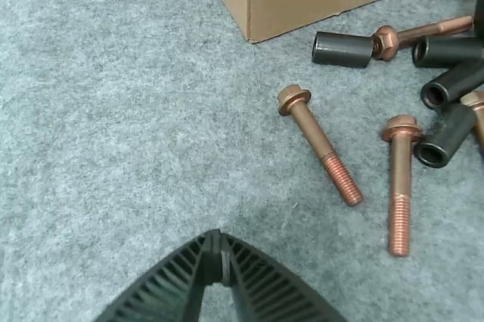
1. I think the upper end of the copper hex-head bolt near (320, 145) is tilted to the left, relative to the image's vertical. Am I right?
Yes
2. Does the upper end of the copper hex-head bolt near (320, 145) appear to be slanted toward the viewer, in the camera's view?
No
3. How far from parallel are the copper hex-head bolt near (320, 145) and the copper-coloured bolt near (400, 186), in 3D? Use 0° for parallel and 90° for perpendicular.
35 deg
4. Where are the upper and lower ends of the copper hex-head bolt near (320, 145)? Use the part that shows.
(285, 87) and (357, 204)
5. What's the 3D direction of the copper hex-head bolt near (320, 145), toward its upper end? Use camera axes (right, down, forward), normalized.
[-0.43, -0.83, 0.35]
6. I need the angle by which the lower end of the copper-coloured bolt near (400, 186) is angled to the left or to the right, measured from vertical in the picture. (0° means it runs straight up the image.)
1 deg left
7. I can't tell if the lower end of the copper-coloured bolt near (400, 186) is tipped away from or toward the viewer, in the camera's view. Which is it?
Toward
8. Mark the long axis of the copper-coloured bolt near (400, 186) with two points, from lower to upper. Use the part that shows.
(399, 256) and (401, 115)
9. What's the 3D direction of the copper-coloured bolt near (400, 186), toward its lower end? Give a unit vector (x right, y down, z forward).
[-0.16, 0.91, -0.37]
